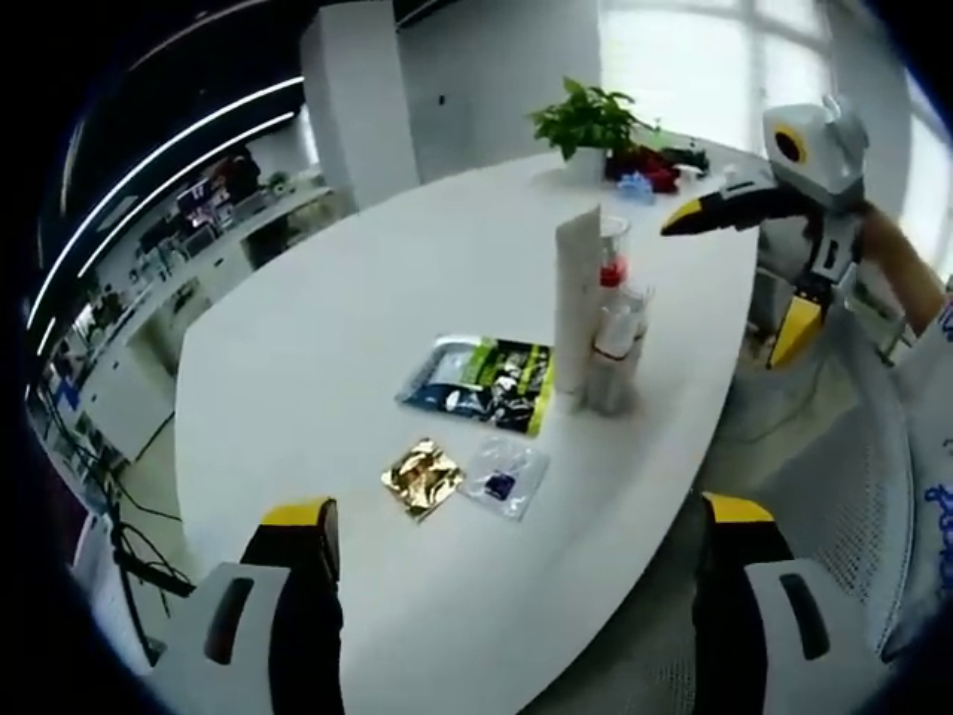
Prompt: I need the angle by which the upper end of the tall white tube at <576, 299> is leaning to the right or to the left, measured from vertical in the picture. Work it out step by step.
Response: Ends: upper <580, 204>; lower <567, 394>
Result: 4° right

